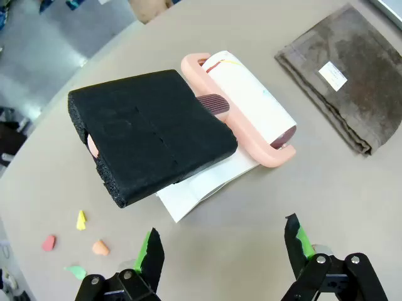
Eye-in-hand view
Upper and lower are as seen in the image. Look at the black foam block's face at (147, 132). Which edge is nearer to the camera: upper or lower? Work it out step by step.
Normal (right, down, forward): x=0.36, y=-0.53, z=-0.77
Result: Lower

